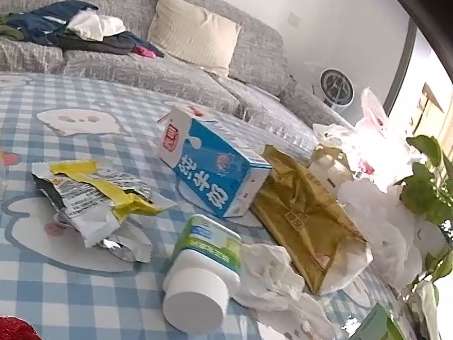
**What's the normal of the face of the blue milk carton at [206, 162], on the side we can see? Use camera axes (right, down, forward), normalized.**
x=-0.59, y=0.01, z=-0.80

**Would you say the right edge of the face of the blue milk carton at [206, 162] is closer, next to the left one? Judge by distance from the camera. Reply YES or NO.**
YES

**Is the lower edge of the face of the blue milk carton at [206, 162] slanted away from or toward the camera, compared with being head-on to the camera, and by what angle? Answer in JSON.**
{"direction": "none", "degrees": 0}

